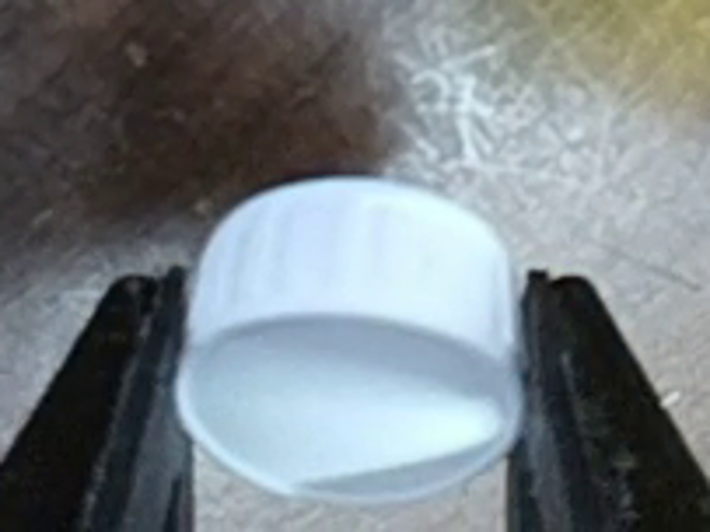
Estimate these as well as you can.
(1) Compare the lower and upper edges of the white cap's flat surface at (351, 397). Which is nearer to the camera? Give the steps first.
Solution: Normal (right, down, forward): x=-0.08, y=0.67, z=-0.74
Result: upper
